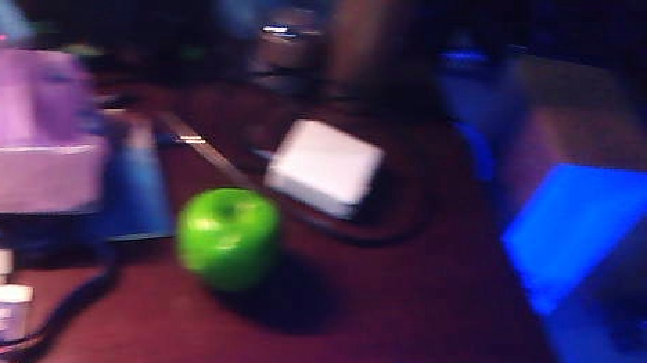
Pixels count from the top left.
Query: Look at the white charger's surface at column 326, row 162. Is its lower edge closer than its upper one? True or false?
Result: true
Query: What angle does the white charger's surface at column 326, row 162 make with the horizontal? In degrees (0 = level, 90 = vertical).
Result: 1 degree
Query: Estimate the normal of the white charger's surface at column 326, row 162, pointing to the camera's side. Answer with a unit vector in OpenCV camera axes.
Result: (0.25, -0.69, -0.68)
